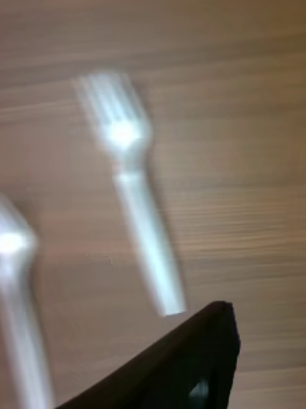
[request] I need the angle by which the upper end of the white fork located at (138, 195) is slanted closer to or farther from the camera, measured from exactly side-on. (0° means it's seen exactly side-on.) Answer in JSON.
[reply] {"direction": "farther", "degrees": 7}
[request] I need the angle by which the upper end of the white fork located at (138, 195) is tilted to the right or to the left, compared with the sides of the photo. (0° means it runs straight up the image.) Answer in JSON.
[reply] {"direction": "left", "degrees": 16}
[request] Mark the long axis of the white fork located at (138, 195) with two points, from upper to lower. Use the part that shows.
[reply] (103, 71) and (172, 315)
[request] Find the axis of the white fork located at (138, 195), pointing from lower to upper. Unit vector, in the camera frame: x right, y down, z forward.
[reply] (-0.26, -0.96, 0.09)
